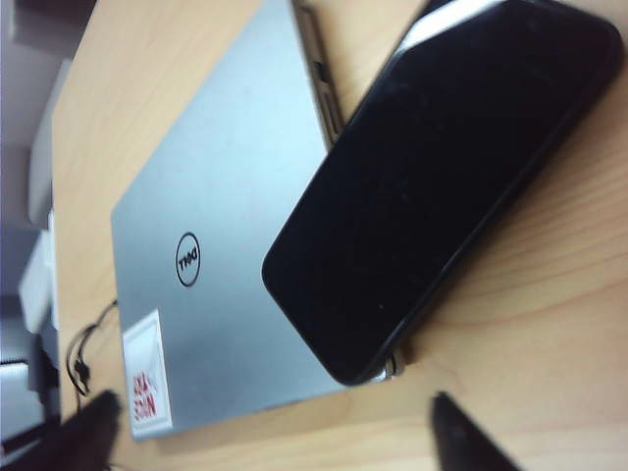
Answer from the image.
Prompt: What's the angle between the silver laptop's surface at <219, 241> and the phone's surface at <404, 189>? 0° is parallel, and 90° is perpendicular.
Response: 9°.

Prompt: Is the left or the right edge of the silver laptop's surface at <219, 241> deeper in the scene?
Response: Left.

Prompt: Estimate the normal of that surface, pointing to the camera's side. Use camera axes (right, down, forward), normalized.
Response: (-0.75, -0.05, -0.65)

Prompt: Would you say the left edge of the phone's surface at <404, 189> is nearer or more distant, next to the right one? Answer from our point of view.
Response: More distant.

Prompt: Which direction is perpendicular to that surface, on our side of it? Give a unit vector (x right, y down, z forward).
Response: (-0.65, -0.12, -0.75)

